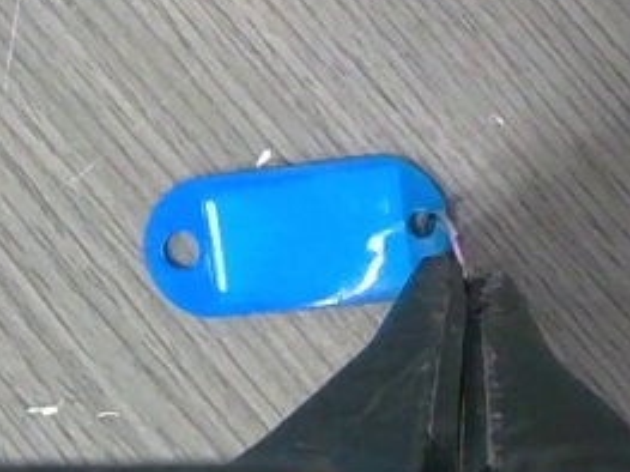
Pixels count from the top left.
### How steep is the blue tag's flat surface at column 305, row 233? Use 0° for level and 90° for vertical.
0 deg.

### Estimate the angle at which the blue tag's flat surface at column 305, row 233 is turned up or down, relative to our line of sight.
Down by 7 deg.

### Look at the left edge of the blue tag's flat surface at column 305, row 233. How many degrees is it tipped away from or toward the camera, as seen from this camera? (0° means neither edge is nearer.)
Away from the camera by 18 deg.

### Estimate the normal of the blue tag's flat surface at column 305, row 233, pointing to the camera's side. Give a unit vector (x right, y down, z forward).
[-0.30, 0.12, -0.95]

